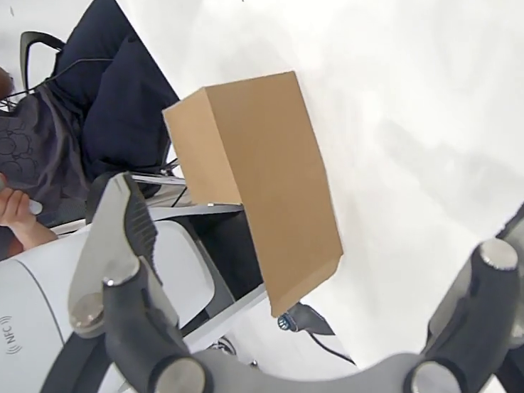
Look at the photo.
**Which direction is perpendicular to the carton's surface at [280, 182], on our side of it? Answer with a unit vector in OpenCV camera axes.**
(0.57, 0.05, -0.82)

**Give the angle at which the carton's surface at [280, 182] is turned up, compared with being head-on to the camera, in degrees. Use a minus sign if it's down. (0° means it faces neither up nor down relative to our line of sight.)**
-1

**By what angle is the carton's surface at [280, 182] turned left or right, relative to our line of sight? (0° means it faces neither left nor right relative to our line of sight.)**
38 deg right

